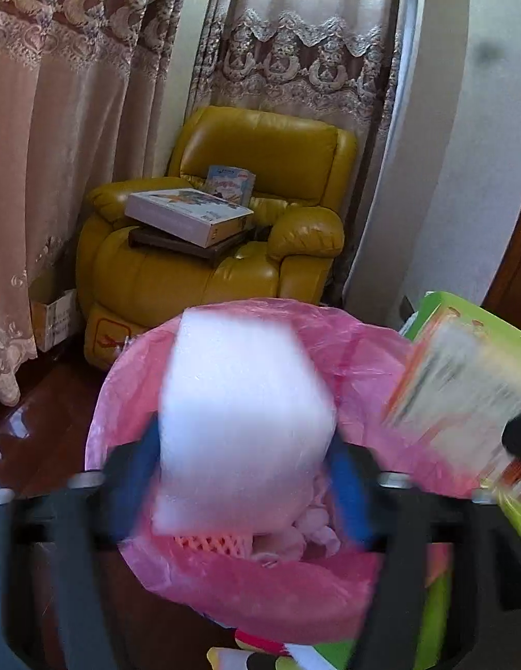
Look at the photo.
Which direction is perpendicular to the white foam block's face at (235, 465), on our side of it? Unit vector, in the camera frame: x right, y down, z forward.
(0.12, 0.35, -0.93)

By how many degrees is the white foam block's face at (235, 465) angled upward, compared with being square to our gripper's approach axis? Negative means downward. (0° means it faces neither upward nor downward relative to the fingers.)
-7

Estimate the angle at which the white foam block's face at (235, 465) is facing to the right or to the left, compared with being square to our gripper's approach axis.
Right by 4 deg.

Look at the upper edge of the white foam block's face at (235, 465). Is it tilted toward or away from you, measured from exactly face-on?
Toward.

